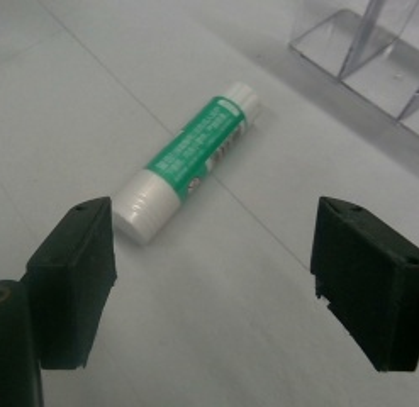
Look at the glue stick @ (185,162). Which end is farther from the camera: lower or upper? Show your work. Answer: Ends: upper (252,90); lower (121,231)
Axis, lower to upper (right, down, forward): [0.61, -0.71, 0.36]
Result: the upper end
